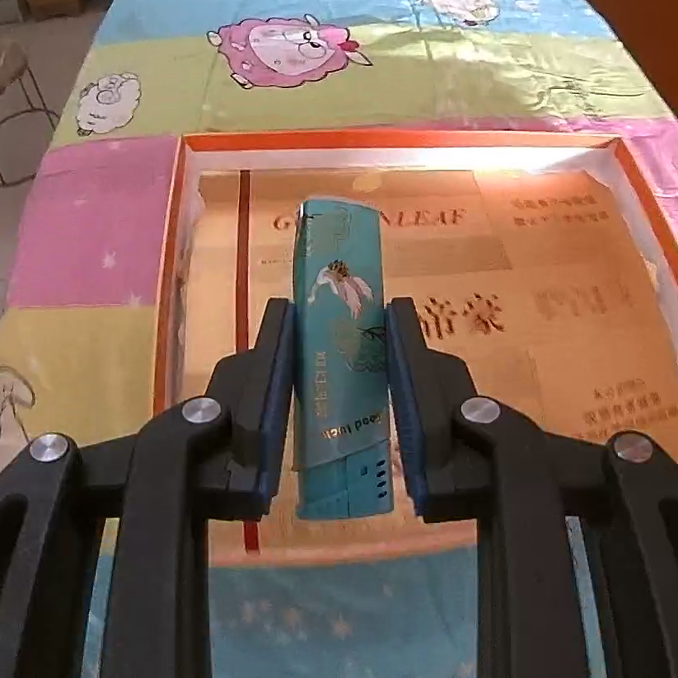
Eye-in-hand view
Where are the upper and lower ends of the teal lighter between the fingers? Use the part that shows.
x=336, y=198 and x=343, y=519
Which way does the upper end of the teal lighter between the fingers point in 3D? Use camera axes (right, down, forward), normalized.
x=-0.02, y=-0.98, z=0.21
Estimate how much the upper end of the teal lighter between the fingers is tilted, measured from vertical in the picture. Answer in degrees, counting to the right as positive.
-1
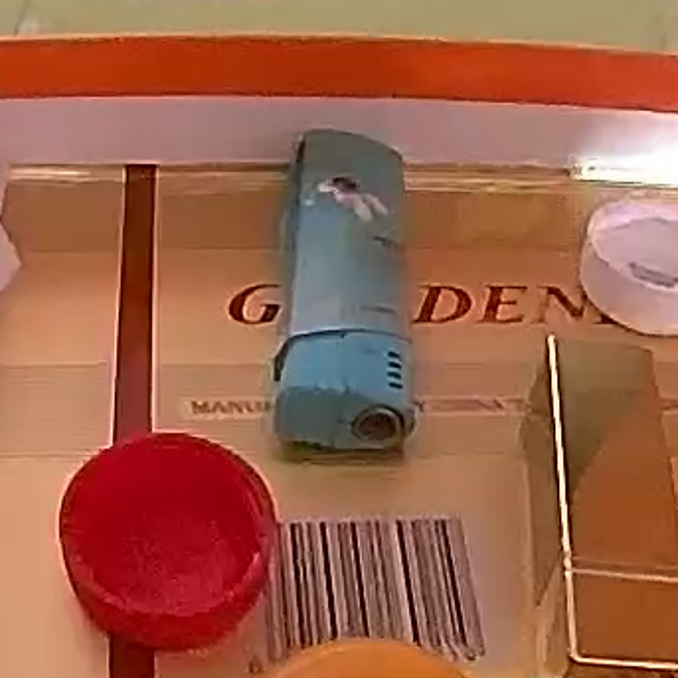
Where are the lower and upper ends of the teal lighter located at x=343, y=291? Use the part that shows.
x=341, y=451 and x=346, y=131
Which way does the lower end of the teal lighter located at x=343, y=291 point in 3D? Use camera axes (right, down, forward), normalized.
x=-0.01, y=0.65, z=-0.76
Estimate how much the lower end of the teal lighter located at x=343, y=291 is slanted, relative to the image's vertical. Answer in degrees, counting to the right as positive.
-1
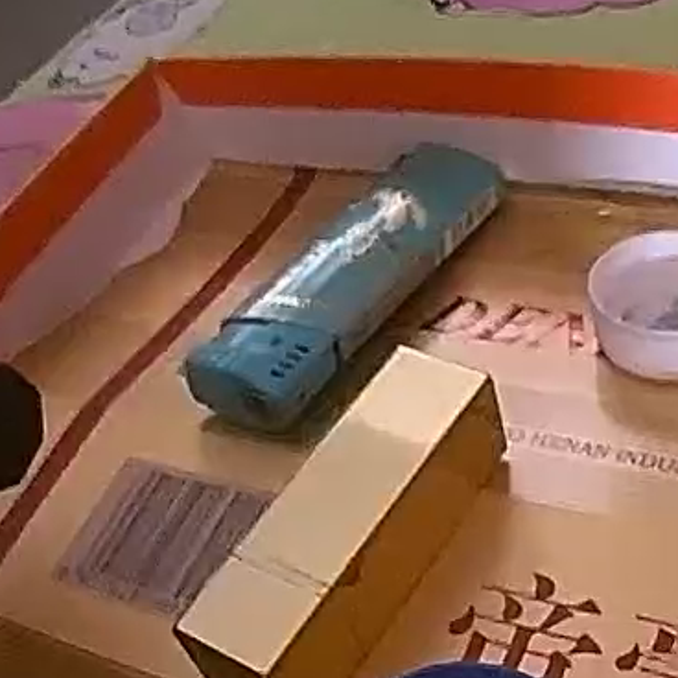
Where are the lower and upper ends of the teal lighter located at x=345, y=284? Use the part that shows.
x=219, y=426 and x=475, y=145
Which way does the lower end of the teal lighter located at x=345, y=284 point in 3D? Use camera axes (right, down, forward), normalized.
x=-0.54, y=0.62, z=-0.57
